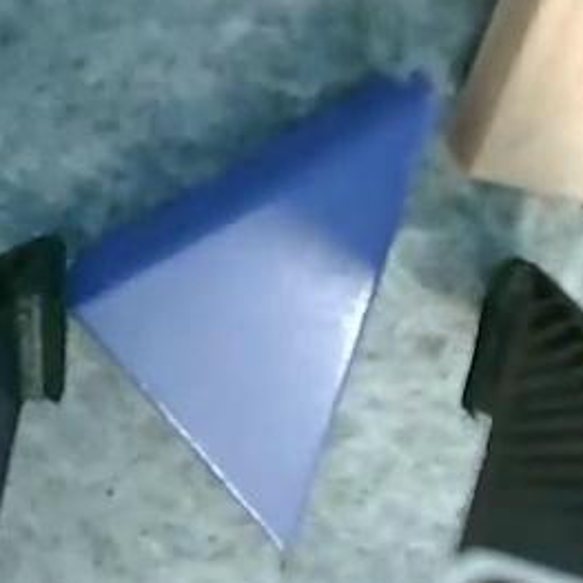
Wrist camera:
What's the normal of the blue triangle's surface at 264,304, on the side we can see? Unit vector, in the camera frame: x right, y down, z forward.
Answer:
x=0.11, y=0.57, z=-0.81
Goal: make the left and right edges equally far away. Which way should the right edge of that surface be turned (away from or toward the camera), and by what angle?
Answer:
Turn it toward the camera by 6 degrees
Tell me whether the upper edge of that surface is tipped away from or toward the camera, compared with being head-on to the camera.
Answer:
Toward the camera
